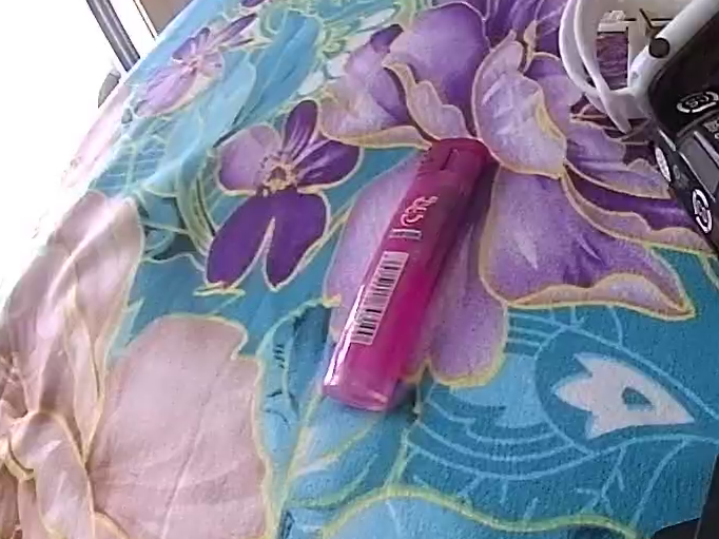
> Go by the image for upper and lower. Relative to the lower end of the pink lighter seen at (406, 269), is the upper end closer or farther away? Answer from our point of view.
Farther away
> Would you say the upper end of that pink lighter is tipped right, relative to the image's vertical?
Yes
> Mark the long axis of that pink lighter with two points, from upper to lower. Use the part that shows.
(467, 135) and (357, 408)
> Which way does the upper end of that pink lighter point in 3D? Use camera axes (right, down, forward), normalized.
[0.38, -0.82, 0.42]
